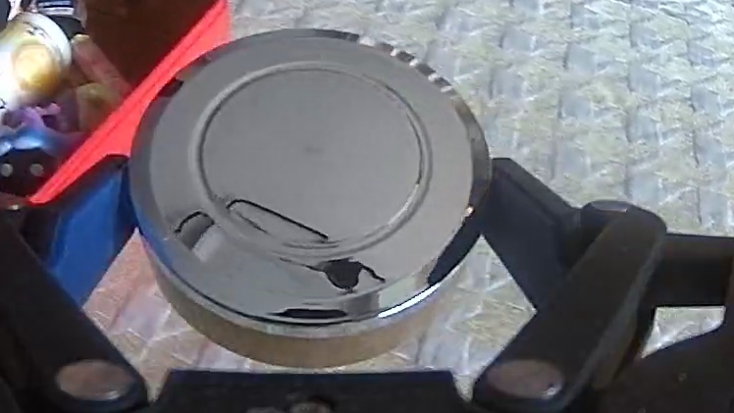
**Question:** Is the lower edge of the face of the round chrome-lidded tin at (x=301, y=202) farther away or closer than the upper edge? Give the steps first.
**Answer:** Normal (right, down, forward): x=0.04, y=-0.39, z=-0.92
Result: Closer.

